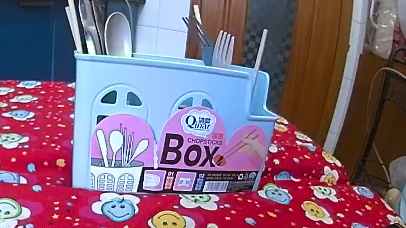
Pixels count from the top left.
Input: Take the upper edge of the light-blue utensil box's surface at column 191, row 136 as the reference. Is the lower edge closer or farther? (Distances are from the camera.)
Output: farther
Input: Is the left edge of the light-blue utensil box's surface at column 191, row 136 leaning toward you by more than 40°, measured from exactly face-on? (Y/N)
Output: N
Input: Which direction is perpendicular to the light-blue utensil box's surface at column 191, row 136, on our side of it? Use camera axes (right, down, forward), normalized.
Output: (0.40, 0.28, -0.87)
